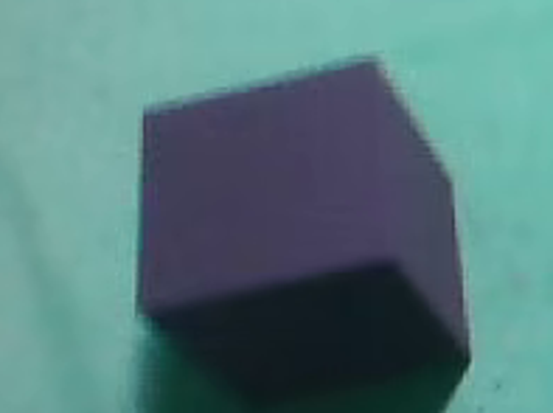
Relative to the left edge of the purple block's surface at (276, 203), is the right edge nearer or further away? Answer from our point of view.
nearer
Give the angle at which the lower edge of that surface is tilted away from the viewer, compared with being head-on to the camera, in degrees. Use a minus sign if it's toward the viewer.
-36
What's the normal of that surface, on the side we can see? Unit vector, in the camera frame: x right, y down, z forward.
[-0.38, -0.54, -0.75]
